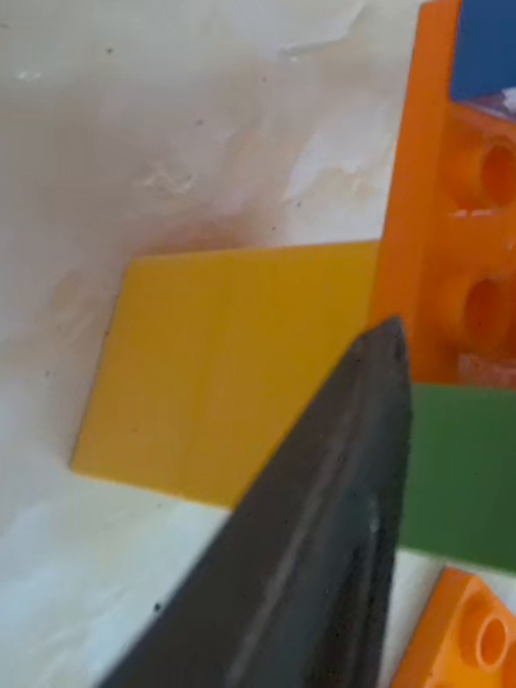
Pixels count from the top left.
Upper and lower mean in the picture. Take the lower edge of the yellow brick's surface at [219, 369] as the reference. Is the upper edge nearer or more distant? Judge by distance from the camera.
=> more distant
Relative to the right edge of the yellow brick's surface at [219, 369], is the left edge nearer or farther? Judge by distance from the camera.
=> farther
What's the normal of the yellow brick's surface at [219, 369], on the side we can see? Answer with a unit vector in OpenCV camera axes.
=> (-0.85, -0.09, -0.51)
